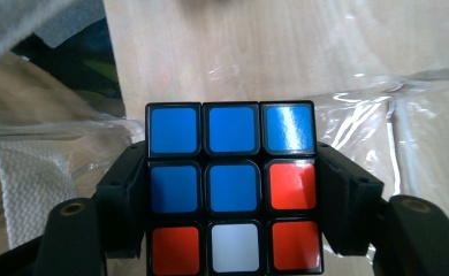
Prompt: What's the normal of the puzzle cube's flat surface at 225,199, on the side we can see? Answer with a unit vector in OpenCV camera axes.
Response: [0.08, -0.13, -0.99]

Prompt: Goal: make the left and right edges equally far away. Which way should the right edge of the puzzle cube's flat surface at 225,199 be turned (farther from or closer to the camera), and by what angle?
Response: Turn it closer to the camera by 5 degrees.

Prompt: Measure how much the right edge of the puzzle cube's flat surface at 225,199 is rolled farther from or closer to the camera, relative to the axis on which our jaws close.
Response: 0 degrees.

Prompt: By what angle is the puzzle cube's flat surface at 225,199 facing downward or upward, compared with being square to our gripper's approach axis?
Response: Up by 25 degrees.

